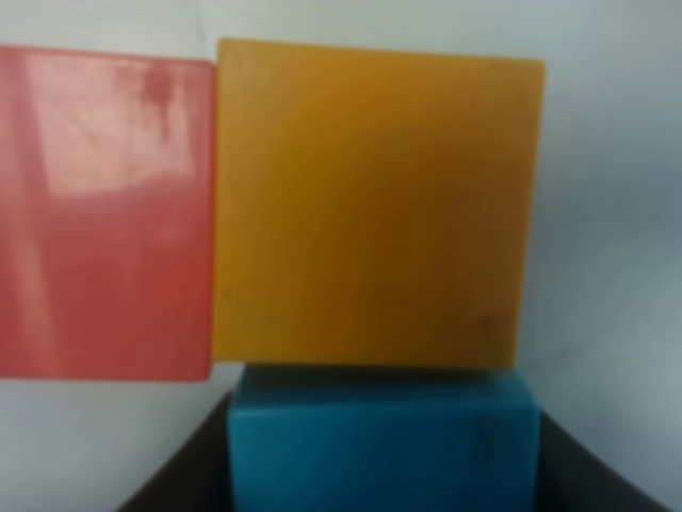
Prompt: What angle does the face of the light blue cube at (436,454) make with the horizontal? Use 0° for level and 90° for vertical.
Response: 2 deg

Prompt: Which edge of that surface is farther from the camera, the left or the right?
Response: Right

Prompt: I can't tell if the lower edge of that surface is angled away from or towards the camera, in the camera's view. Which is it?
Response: Away

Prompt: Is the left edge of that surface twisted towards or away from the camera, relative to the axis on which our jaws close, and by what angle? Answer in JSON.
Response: {"direction": "towards", "degrees": 4}

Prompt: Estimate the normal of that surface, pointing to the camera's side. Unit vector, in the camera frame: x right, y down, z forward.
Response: (0.11, 0.13, -0.99)

